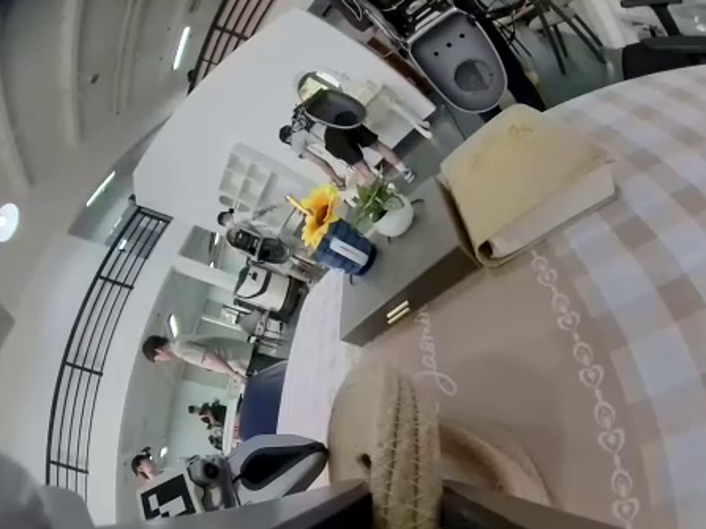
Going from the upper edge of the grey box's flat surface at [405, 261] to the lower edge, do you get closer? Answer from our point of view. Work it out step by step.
Normal (right, down, forward): [-0.83, -0.43, -0.36]
Result: Yes

